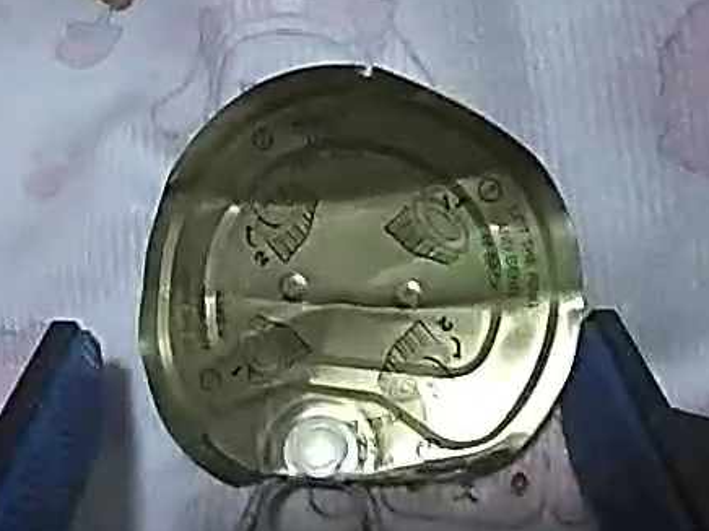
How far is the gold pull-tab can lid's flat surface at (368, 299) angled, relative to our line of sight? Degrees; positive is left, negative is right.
14

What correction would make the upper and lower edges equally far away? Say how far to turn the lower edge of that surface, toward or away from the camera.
Turn it 6° away from the camera.

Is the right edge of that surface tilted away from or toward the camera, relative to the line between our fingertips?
Toward the camera.

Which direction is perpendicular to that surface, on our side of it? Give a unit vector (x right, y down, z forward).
(-0.25, -0.14, -0.96)

